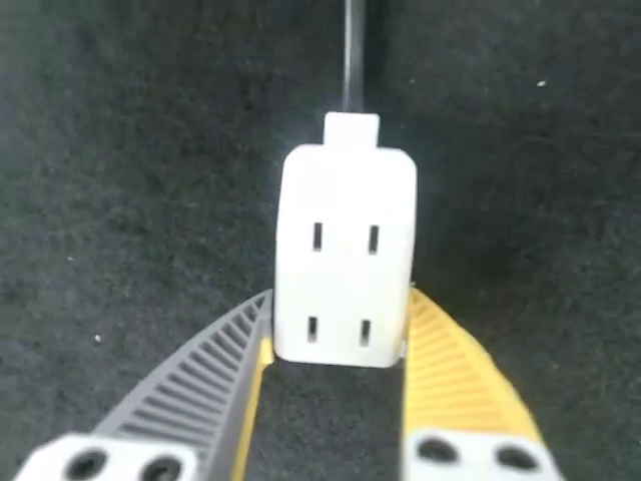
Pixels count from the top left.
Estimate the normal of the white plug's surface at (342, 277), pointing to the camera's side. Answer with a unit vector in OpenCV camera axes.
x=-0.10, y=0.32, z=-0.94
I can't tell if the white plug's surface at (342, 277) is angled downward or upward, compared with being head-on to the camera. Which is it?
down
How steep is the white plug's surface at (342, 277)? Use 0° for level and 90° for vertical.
2 deg
